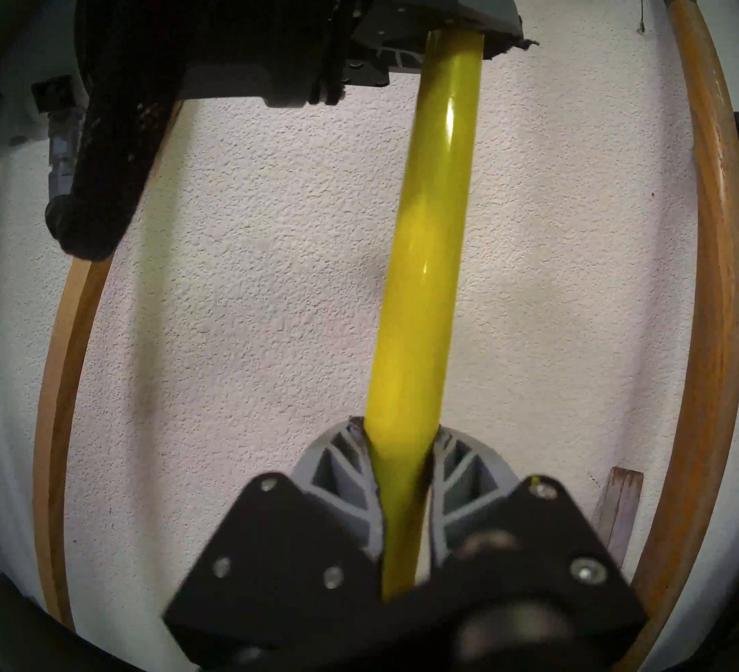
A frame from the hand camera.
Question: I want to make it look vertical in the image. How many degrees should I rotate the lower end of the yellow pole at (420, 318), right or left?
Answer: Turn it 6 degrees right.

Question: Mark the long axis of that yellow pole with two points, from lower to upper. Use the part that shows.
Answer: (387, 598) and (451, 28)

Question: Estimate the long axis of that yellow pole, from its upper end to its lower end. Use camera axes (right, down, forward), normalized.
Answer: (-0.12, 0.99, 0.00)

